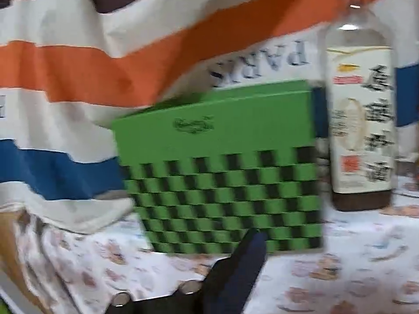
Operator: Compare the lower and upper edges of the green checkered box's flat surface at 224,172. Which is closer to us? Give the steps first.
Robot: Normal (right, down, forward): (-0.33, 0.34, -0.88)
Result: the upper edge
